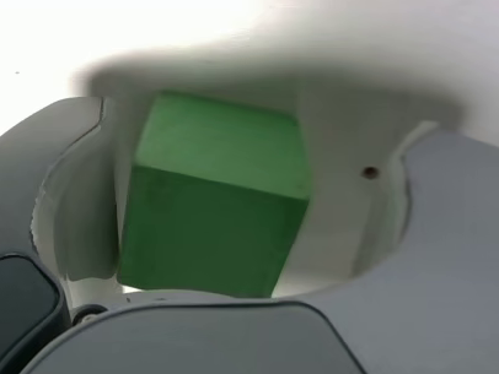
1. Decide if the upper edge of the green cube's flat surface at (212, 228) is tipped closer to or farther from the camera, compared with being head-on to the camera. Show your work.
Normal (right, down, forward): [0.04, 0.50, -0.86]
Result: closer to the camera
